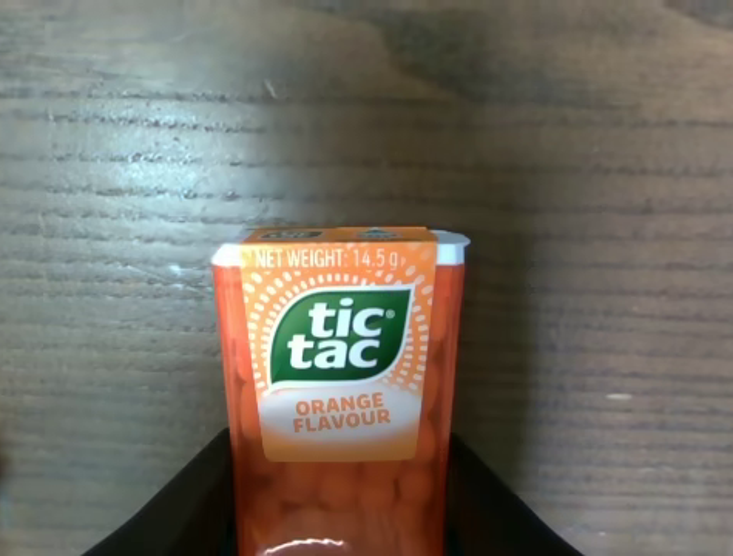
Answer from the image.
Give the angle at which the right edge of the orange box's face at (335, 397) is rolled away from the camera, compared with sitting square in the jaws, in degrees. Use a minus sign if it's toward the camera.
4

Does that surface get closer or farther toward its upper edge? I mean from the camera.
Closer

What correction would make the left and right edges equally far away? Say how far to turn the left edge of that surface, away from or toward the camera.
Turn it away from the camera by 1 degree

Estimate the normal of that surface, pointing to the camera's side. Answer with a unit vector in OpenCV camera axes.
x=0.08, y=0.16, z=-0.98

